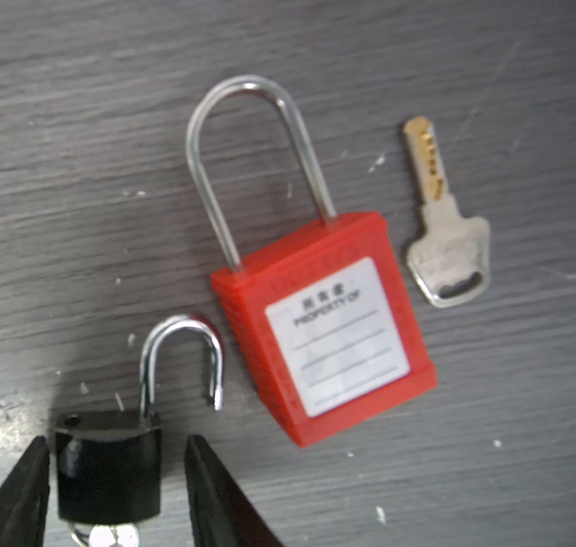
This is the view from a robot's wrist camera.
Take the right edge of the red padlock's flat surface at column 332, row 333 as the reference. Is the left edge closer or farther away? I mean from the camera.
Closer
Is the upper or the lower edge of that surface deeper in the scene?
The lower edge
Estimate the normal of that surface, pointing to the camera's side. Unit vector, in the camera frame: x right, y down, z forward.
x=0.47, y=0.13, z=-0.88
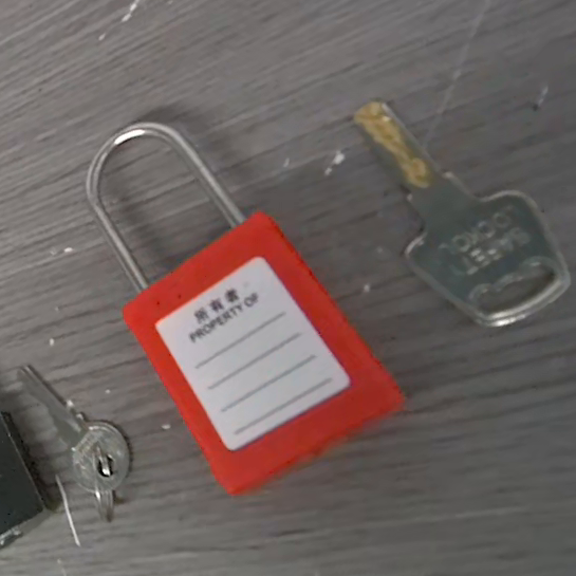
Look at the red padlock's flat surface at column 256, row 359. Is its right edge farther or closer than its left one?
Closer
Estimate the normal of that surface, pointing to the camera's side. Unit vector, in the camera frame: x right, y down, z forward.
x=-0.16, y=-0.18, z=-0.97
